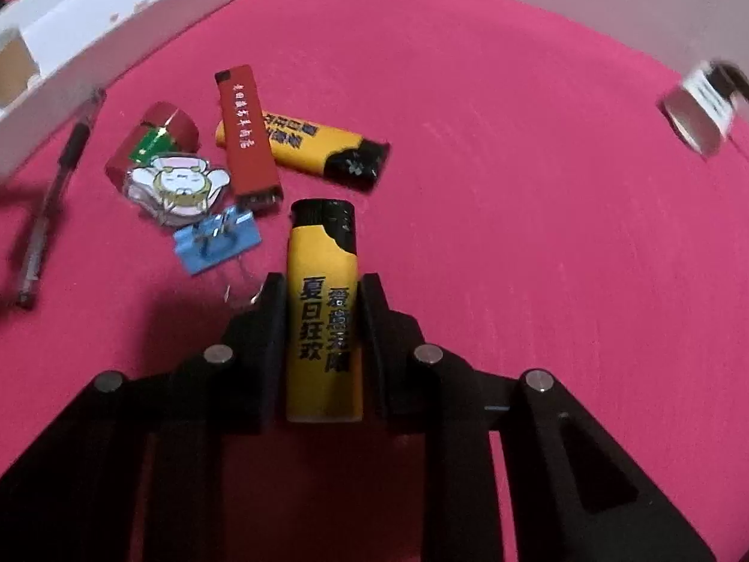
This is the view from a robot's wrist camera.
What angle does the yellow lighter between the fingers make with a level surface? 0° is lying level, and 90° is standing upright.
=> 2°
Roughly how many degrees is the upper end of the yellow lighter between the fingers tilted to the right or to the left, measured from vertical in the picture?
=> 3° to the left
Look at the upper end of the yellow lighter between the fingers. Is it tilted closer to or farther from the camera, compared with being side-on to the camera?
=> farther from the camera
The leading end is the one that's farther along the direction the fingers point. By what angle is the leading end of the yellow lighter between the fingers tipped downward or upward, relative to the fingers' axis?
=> 42° upward
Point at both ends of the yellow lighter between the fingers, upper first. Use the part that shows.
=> (319, 198) and (329, 422)
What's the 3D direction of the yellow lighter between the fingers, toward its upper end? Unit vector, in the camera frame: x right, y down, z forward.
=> (-0.10, -0.94, 0.31)
